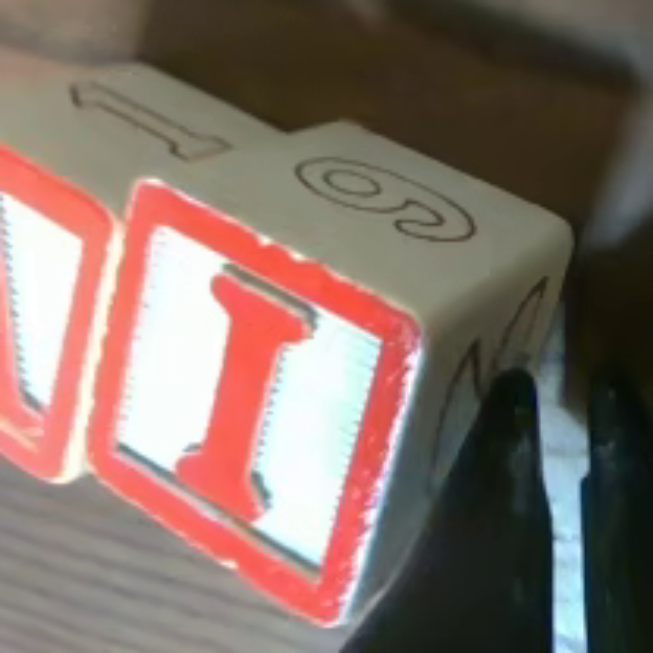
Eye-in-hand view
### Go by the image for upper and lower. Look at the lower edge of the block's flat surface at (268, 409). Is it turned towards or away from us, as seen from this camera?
Away

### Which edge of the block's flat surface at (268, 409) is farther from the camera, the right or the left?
Left

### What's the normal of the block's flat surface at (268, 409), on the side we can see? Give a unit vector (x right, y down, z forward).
x=-0.53, y=0.26, z=-0.81

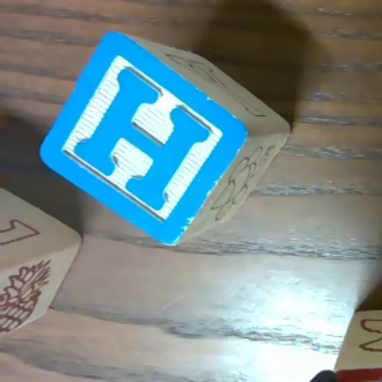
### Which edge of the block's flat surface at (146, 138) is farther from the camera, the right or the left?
Left

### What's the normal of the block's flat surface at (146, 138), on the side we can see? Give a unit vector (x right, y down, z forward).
x=-0.45, y=0.14, z=-0.88

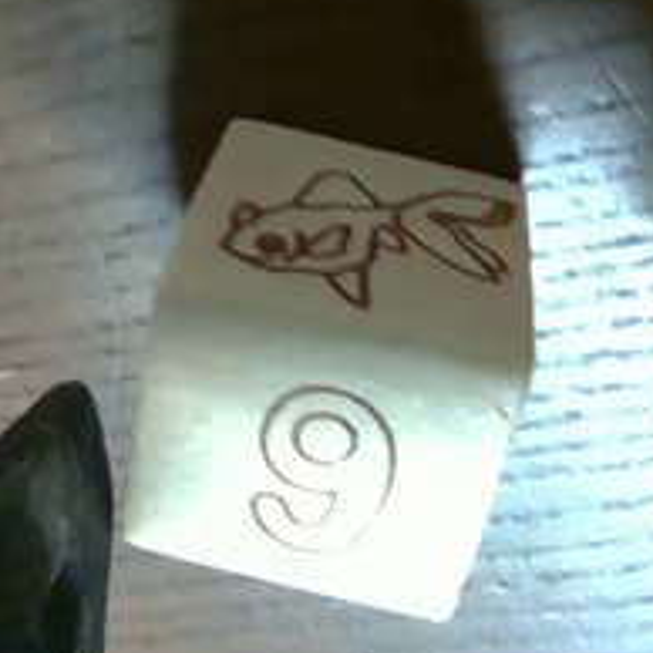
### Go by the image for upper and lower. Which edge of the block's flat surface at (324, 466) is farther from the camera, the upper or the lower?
Lower

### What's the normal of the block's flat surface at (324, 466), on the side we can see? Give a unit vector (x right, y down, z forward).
x=-0.15, y=0.56, z=-0.81

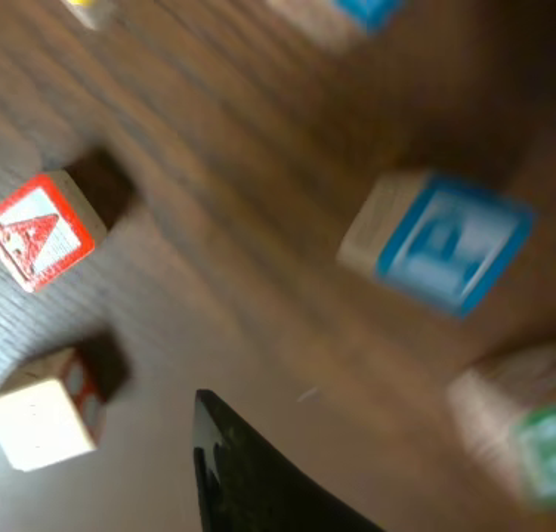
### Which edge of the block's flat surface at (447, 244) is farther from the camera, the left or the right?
Right

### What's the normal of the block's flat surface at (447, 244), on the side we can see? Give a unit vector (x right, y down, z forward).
x=0.19, y=0.21, z=-0.96

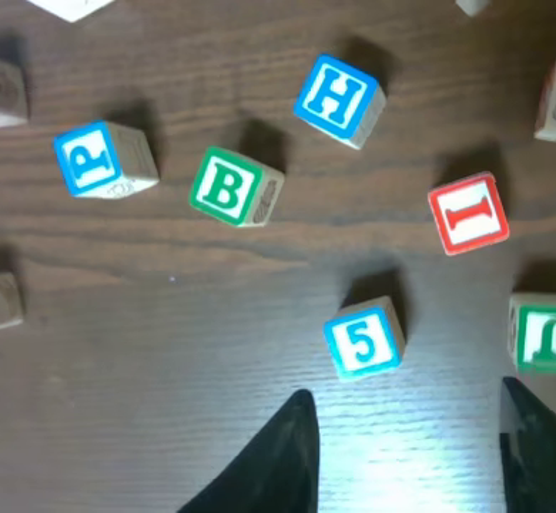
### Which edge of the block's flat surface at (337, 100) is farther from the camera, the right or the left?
Left

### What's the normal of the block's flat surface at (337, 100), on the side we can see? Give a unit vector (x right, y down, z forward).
x=-0.35, y=0.07, z=-0.94

